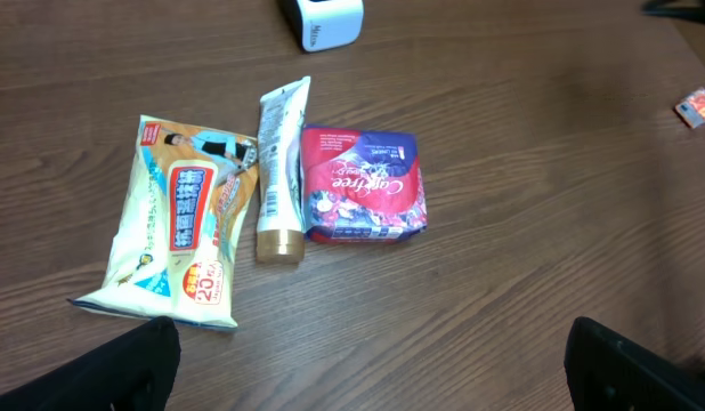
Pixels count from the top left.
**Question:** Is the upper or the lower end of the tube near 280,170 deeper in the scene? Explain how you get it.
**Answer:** Ends: upper 282,74; lower 278,263
Axis, lower to upper (right, down, forward): (-0.06, -0.92, 0.38)
Result: The upper end

